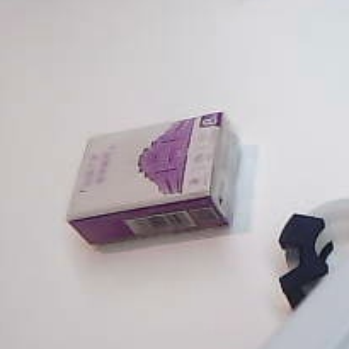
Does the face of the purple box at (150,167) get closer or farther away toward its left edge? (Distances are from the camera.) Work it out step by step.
Normal (right, down, forward): [-0.41, -0.62, -0.67]
Result: Farther away
